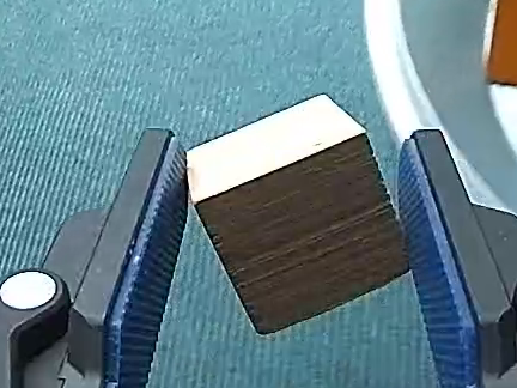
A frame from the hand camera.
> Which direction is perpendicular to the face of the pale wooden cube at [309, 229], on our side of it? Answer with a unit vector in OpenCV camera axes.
x=0.13, y=0.40, z=-0.91
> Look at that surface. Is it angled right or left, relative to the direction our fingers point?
Right
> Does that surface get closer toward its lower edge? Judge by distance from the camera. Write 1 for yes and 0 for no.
0
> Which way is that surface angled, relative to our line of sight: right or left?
Right
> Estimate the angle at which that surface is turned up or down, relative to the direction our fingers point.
9 deg up
